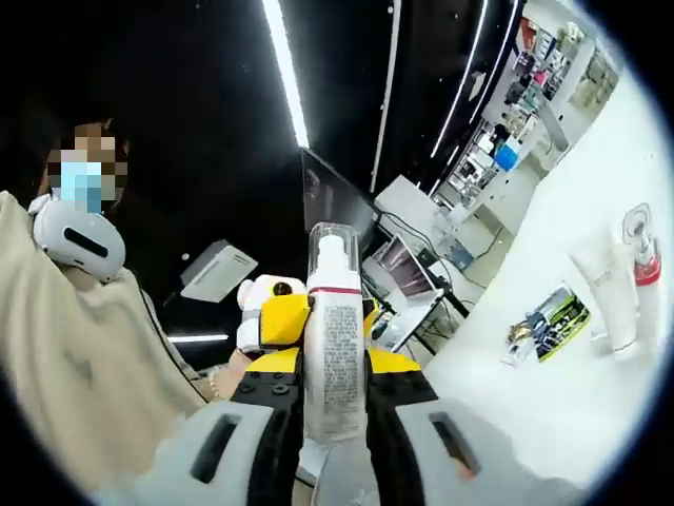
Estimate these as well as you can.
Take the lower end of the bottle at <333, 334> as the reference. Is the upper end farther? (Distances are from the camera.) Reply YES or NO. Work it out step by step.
Ends: upper <334, 223>; lower <333, 443>
Axis, lower to upper (right, down, forward): x=0.00, y=-0.87, z=0.49
Result: YES
